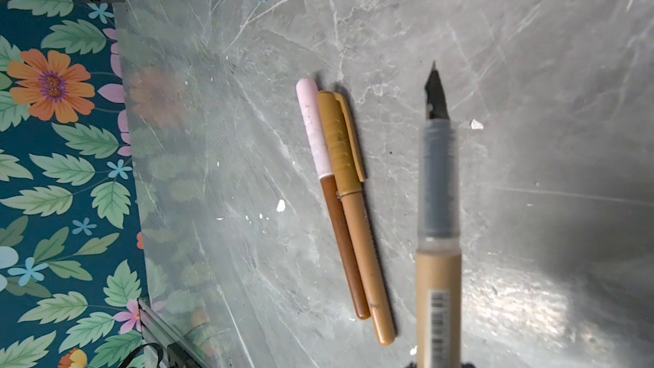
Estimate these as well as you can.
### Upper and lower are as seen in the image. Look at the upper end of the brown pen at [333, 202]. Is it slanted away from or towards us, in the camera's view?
away

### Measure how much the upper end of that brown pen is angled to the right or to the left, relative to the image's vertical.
15 deg left

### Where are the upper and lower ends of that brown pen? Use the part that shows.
[300, 79] and [365, 319]

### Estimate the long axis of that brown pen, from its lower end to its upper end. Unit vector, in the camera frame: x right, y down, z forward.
[-0.25, -0.95, 0.20]

